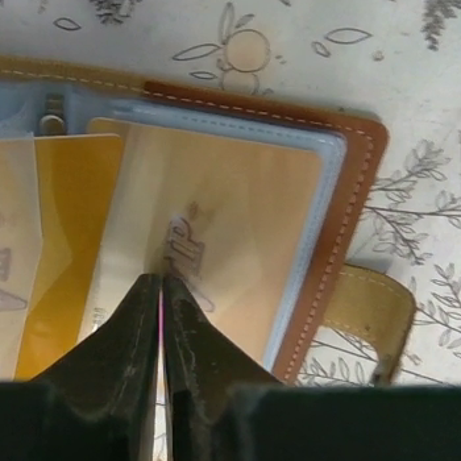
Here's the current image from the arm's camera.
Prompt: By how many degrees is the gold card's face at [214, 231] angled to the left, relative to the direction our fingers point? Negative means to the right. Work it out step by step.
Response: Normal (right, down, forward): [0.10, 0.48, -0.87]
Fingers: [-0.07, -0.78, 0.62]
Result: 0

